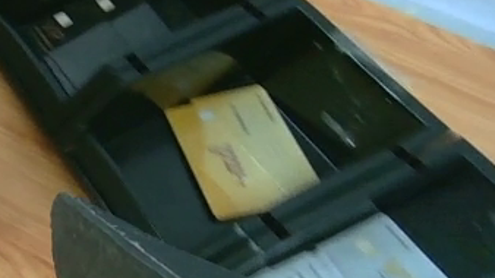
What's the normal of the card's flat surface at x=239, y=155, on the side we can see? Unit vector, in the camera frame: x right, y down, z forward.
[0.35, -0.49, -0.80]
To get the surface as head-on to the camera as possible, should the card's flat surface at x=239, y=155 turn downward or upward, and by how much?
Turn it 30° downward.
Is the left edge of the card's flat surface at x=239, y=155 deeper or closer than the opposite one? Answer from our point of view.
Closer.
